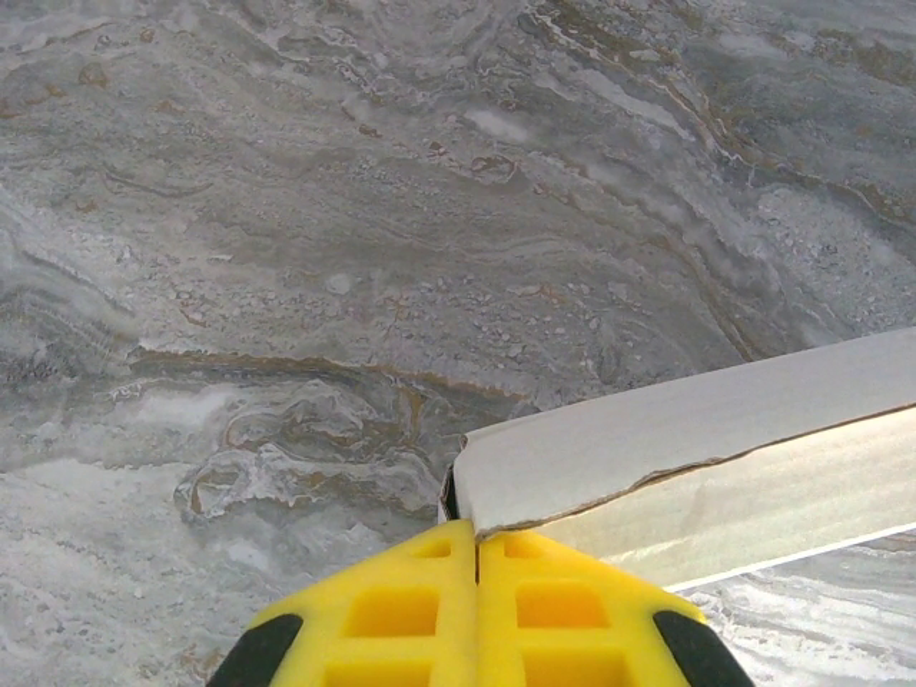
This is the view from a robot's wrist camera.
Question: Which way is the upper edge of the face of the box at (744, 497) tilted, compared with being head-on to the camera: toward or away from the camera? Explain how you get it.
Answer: Normal (right, down, forward): (0.20, 0.24, -0.95)
Result: Toward

